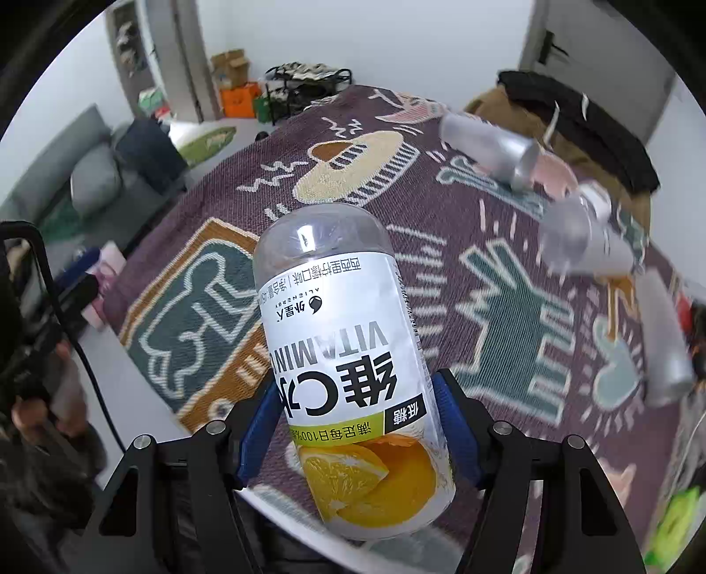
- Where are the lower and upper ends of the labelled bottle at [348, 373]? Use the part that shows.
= [395, 536] and [307, 206]
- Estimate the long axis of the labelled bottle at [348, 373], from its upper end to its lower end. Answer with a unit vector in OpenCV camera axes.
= [0.25, 0.93, -0.27]
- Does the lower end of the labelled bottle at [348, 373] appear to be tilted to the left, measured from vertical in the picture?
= no
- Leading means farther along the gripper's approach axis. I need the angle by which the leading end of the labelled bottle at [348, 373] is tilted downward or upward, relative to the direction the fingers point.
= upward by 62°
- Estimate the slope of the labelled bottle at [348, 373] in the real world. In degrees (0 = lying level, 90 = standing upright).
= 14°
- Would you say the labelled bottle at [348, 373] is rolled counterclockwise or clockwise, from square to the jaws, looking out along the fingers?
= counterclockwise
